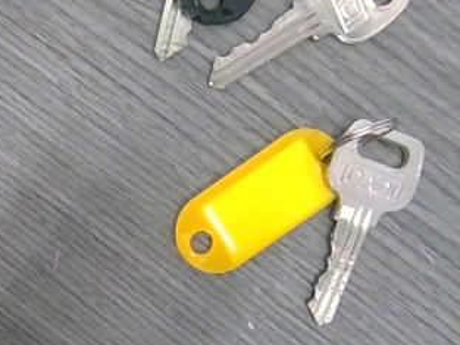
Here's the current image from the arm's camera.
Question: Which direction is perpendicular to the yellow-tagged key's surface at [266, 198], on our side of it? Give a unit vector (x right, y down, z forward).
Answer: x=0.33, y=-0.17, z=-0.93

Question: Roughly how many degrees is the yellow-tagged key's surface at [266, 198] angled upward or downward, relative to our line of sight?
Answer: Up by 8 degrees

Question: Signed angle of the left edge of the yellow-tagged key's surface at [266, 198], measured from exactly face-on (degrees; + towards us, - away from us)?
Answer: 22

